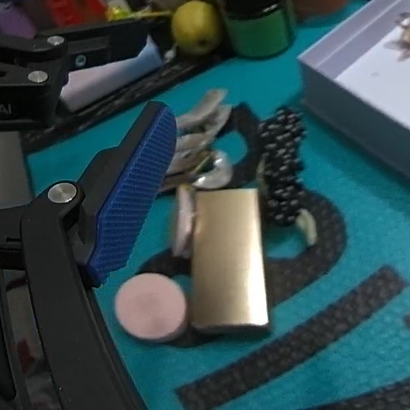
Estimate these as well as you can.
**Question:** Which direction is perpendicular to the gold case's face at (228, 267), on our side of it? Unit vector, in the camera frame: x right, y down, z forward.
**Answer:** [-0.25, -0.43, -0.87]

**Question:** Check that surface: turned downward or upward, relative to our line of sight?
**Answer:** up

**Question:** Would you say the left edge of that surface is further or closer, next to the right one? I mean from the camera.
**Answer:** further

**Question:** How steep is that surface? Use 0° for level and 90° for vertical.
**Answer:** 2 deg

